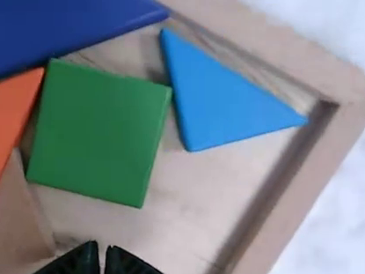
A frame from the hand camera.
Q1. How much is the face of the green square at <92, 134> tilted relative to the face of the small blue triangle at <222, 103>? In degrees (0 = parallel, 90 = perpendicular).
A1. 6 degrees.

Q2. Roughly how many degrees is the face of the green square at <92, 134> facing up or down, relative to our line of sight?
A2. 3 degrees down.

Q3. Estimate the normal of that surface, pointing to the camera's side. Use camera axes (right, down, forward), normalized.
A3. x=0.06, y=0.06, z=-1.00

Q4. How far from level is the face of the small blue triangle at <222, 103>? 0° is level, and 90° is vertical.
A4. 4 degrees.

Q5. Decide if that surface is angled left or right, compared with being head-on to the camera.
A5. Right.

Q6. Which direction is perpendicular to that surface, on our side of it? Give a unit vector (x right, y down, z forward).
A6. x=0.16, y=0.02, z=-0.99

